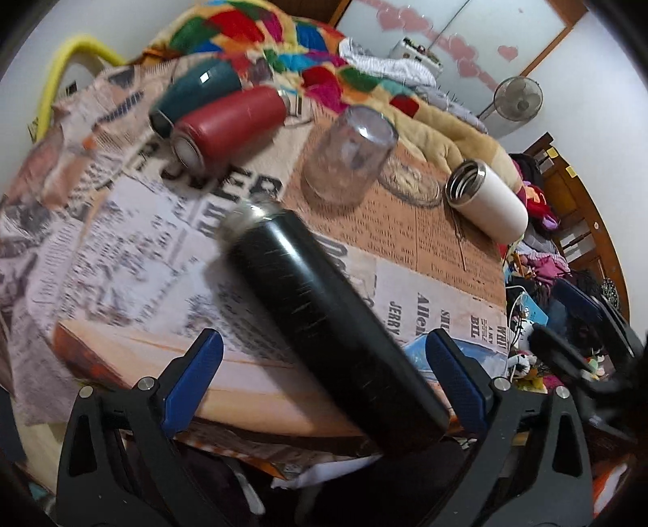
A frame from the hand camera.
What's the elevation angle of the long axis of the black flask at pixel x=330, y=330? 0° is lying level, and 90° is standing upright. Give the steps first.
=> Ends: lower x=426, y=449; upper x=240, y=202
Axis, upper to lower (right, down, forward): x=0.59, y=0.80, z=-0.10
Up: x=0.37, y=-0.37, z=-0.85
Result: 0°
